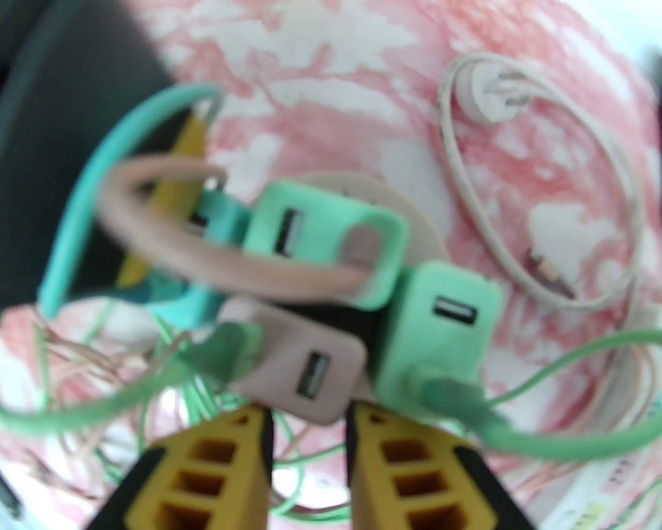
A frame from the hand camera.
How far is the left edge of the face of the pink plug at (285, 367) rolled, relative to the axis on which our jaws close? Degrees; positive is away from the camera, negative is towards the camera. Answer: 4
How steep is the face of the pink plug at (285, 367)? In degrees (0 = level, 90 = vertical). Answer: 2 deg
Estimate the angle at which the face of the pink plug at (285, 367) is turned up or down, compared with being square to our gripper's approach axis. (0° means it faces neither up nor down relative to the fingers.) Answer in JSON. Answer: {"direction": "up", "degrees": 36}
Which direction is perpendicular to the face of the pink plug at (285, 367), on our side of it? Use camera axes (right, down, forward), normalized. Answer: x=-0.02, y=-0.12, z=-0.99
